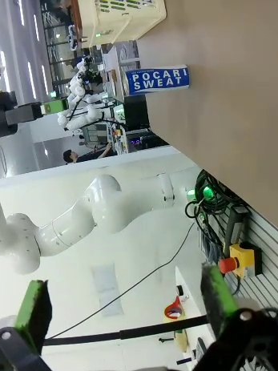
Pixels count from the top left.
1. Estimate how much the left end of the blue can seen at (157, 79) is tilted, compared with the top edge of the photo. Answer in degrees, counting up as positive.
-5
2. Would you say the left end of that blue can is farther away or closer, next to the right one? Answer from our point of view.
Closer.
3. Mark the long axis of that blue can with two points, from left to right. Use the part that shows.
(125, 83) and (189, 76)
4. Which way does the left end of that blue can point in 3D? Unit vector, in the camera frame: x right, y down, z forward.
x=-0.97, y=0.17, z=-0.15
